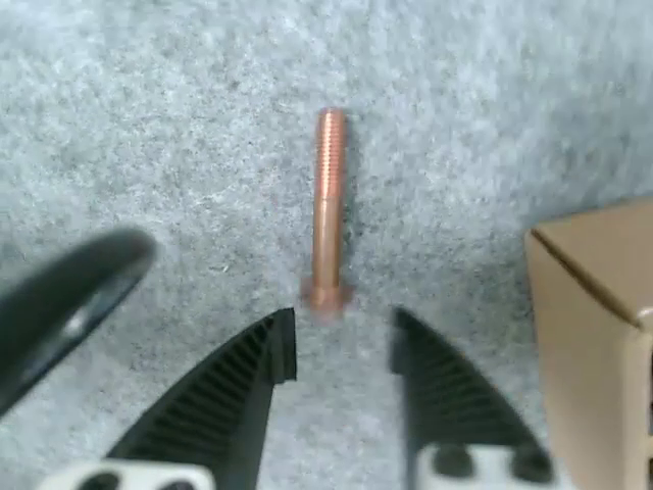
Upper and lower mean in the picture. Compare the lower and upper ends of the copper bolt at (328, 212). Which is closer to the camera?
the upper end
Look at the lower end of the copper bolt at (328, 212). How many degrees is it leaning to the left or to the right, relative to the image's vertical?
to the left by 2°
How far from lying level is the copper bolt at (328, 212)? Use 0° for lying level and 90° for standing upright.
3°
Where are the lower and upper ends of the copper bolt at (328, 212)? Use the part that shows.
(324, 311) and (332, 108)
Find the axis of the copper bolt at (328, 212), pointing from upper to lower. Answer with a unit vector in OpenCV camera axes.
x=-0.04, y=0.92, z=0.40
